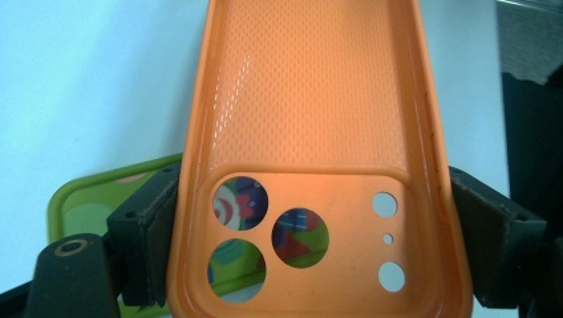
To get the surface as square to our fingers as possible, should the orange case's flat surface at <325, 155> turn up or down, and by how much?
turn it down by 41°
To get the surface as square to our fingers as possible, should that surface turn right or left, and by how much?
0°
